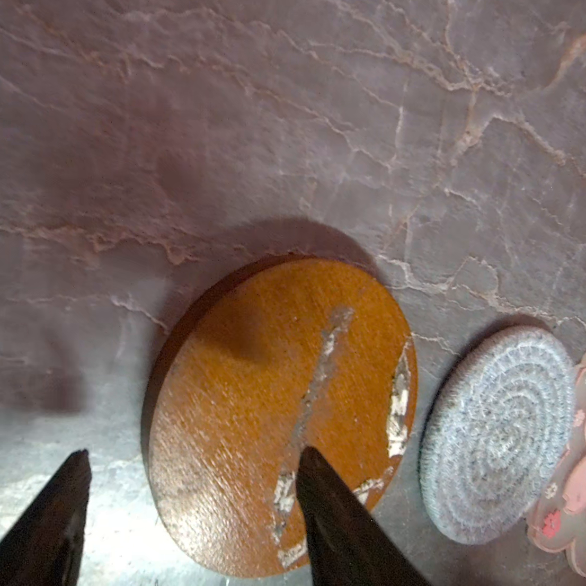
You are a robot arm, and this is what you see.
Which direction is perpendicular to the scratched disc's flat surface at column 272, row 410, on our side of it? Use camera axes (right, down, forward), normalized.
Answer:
x=0.55, y=0.20, z=-0.81
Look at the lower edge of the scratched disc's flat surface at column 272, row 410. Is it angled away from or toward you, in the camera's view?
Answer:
Away
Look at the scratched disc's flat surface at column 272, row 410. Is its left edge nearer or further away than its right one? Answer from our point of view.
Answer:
Nearer
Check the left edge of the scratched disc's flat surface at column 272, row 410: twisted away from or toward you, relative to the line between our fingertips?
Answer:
Toward
